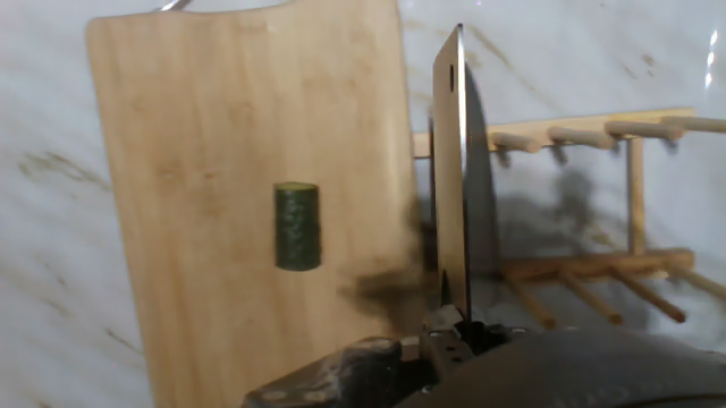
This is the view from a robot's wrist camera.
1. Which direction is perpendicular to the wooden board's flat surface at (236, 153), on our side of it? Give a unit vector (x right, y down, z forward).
[-0.03, 0.16, -0.99]
